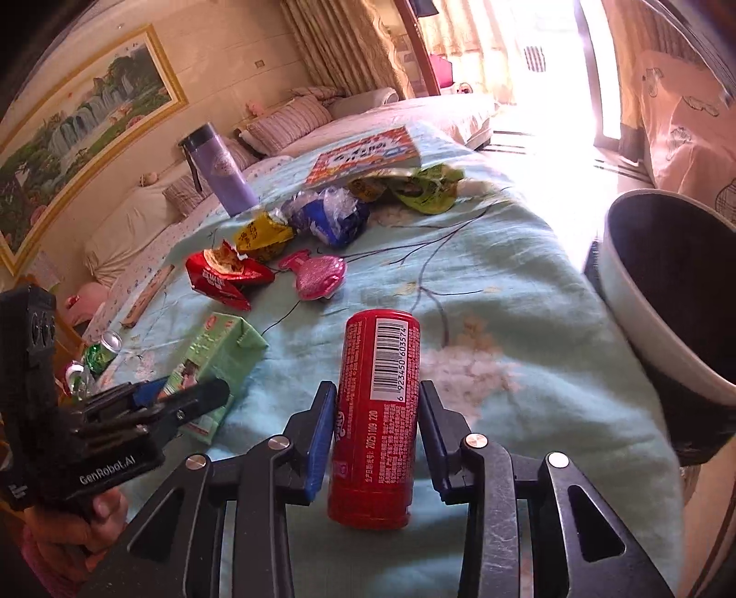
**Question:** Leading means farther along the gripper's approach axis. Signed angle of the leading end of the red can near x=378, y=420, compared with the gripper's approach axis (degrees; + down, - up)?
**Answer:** -57

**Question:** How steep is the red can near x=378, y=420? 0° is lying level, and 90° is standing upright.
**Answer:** 21 deg

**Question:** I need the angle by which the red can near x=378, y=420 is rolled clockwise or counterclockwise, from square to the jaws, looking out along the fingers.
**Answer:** 4 deg clockwise

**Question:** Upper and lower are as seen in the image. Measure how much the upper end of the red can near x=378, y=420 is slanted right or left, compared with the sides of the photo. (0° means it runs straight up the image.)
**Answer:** 4 deg right

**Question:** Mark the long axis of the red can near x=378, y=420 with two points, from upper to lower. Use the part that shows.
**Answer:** x=384, y=308 and x=370, y=530

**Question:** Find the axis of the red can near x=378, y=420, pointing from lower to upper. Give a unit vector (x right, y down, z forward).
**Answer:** [0.07, -0.93, 0.37]

